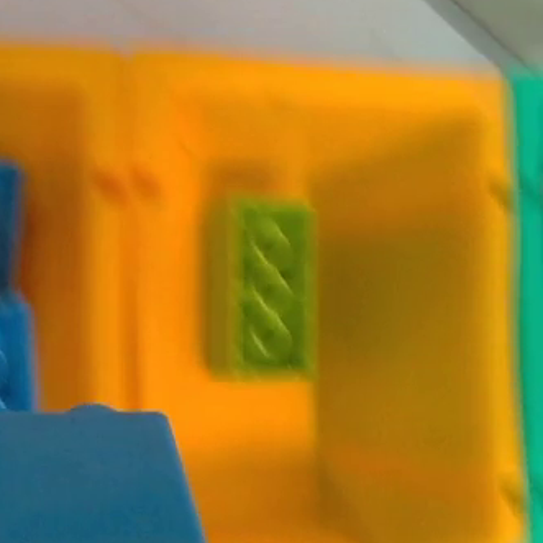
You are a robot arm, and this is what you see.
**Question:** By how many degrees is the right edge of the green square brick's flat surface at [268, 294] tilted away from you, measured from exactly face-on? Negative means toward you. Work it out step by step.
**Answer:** Normal (right, down, forward): [0.49, -0.09, -0.87]
Result: 29

